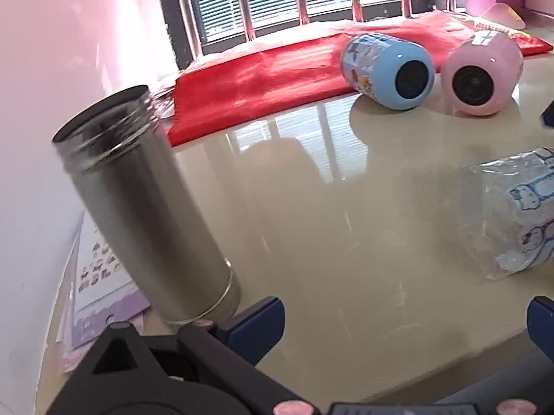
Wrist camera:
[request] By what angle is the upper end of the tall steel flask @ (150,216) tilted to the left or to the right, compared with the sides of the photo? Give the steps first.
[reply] Ends: upper (97,102); lower (220,323)
Result: 29° to the left
